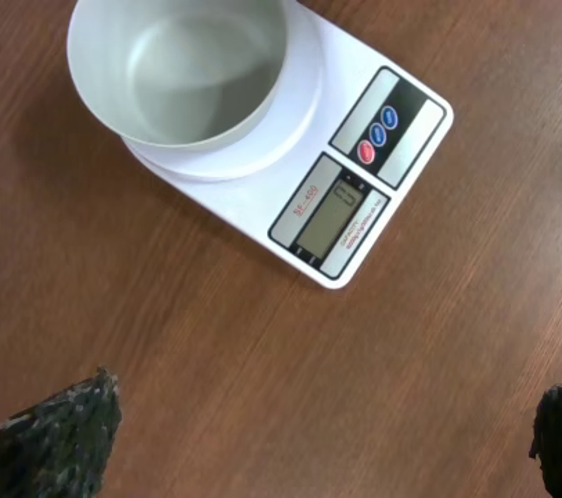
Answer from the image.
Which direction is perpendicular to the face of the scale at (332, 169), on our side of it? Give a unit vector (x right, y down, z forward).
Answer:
(-0.02, -0.05, -1.00)
